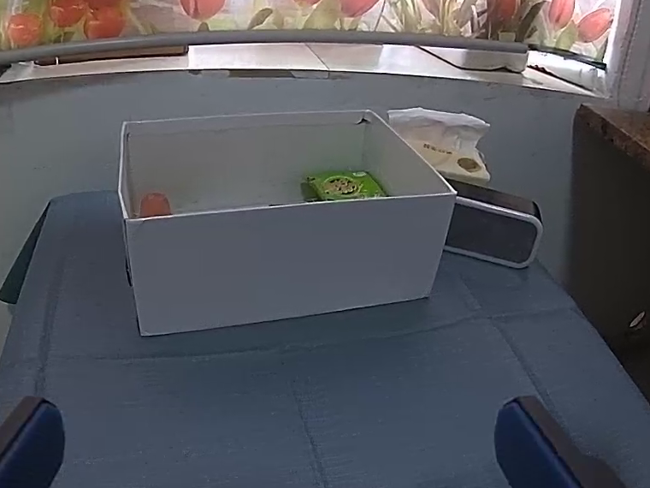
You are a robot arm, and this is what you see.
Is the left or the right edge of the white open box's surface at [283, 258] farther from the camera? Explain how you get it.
Normal (right, down, forward): x=0.33, y=0.56, z=-0.76
Result: right
